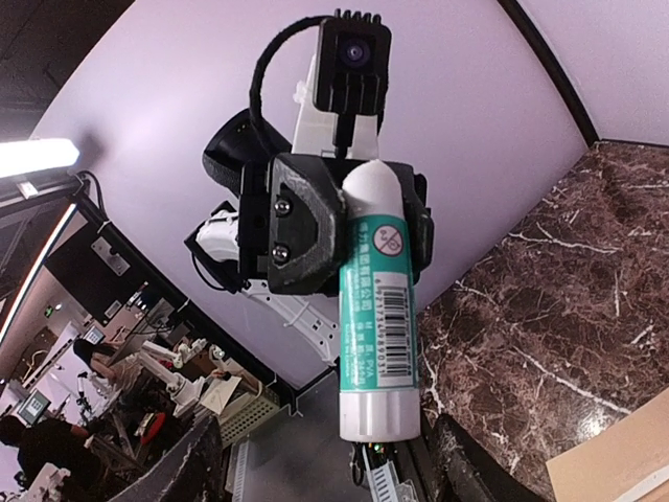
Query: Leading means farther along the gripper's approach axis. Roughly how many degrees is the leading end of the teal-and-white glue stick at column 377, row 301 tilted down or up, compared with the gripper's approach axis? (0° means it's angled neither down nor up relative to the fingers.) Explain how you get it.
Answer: Ends: upper column 375, row 160; lower column 374, row 442
Axis, lower to upper (right, down, forward): (0.03, -0.94, 0.35)
Fingers: (-0.02, -0.43, 0.90)
Result: 44 degrees up
